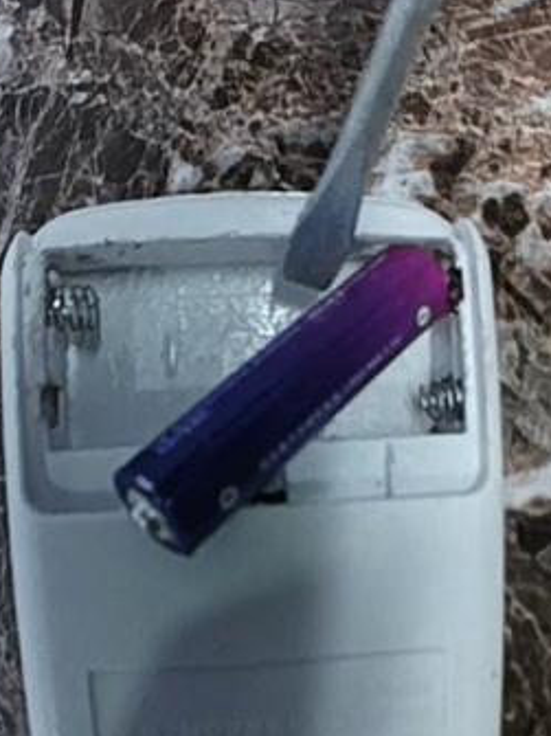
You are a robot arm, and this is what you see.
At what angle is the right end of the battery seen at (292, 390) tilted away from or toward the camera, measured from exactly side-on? away from the camera by 27°
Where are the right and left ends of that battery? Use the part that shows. (443, 256) and (143, 527)
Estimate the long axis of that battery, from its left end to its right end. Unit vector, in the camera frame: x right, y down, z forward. x=0.68, y=-0.60, z=0.43
